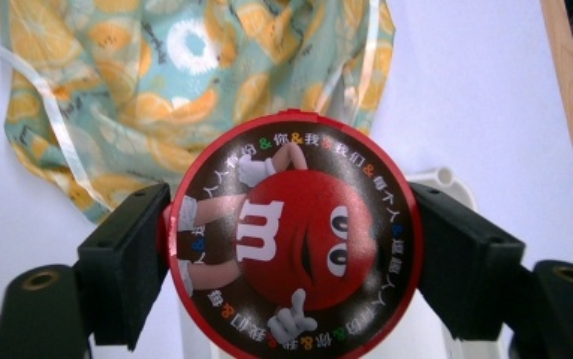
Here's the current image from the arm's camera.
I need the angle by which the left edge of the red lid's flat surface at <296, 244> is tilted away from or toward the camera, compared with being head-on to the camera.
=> toward by 8 degrees
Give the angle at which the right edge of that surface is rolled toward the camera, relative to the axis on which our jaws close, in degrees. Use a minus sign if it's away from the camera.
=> 0
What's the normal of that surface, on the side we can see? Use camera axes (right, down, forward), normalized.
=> x=0.10, y=-0.05, z=-0.99
